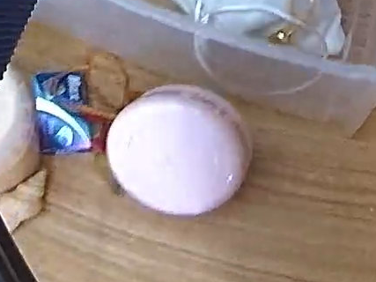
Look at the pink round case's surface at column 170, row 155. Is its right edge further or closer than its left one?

Closer

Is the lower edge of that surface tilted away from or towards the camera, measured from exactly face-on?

Away

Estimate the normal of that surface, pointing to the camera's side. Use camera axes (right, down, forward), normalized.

[-0.27, 0.28, -0.92]

